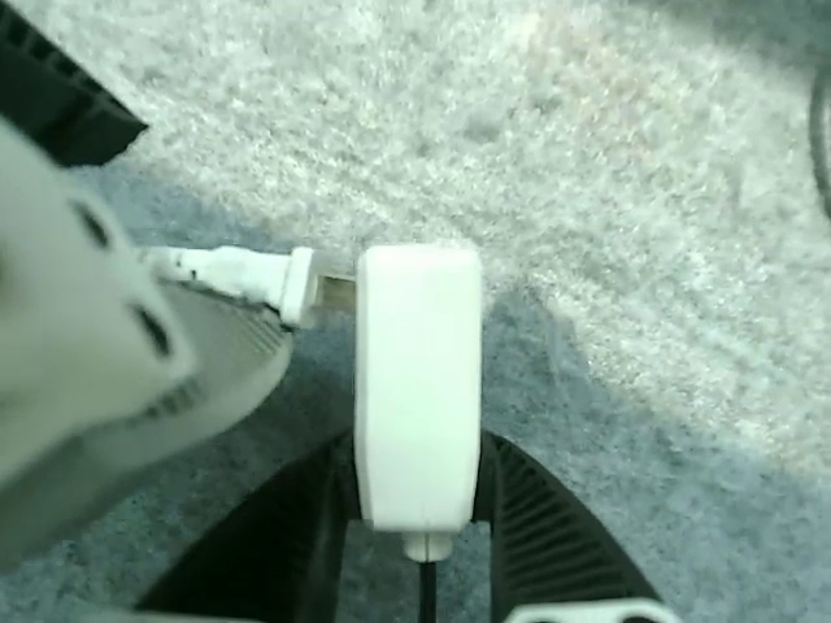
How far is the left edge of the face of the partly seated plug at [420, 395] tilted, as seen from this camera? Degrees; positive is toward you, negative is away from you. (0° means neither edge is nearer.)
1

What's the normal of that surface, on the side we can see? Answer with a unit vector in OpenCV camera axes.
[0.01, -0.03, -1.00]

